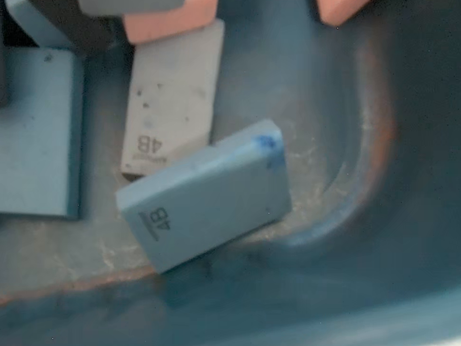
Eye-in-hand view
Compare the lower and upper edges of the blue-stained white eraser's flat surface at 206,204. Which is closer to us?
Upper.

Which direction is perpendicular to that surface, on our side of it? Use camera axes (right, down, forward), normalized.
x=0.27, y=0.40, z=-0.88

